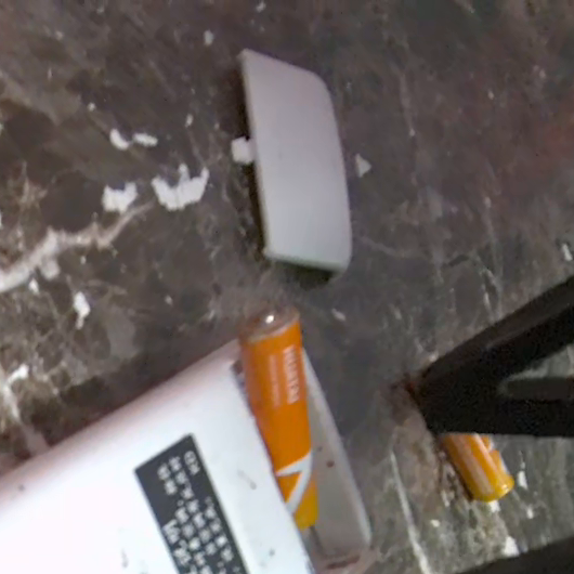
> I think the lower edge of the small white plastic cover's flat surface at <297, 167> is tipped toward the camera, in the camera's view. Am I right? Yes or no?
yes
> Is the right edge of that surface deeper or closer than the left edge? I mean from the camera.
deeper
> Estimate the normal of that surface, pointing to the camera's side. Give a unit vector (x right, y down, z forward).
(0.76, -0.39, -0.53)
